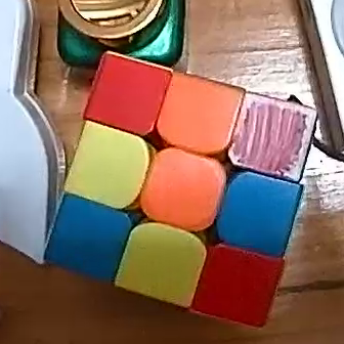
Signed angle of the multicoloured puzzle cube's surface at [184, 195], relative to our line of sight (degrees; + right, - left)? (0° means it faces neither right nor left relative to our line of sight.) -4
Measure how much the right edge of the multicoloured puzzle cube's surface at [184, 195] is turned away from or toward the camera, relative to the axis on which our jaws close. toward the camera by 4°
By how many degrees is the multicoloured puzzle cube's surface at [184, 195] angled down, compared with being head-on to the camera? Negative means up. -2
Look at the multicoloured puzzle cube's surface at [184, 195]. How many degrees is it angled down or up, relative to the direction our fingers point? up by 39°
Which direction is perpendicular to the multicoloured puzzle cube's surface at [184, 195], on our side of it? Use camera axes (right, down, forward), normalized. [-0.09, -0.06, -0.99]
